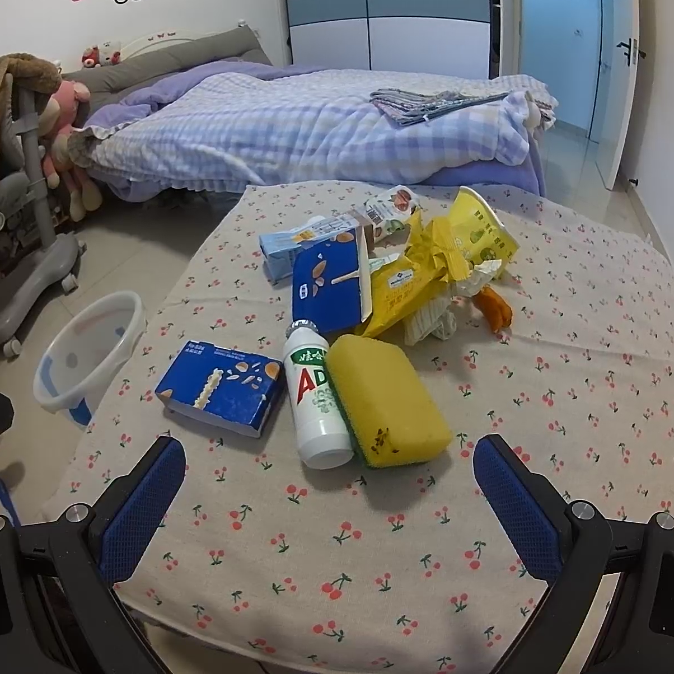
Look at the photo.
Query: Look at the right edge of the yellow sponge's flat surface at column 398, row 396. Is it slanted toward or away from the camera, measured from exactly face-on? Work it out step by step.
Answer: Normal (right, down, forward): [0.48, -0.70, -0.52]
Result: away
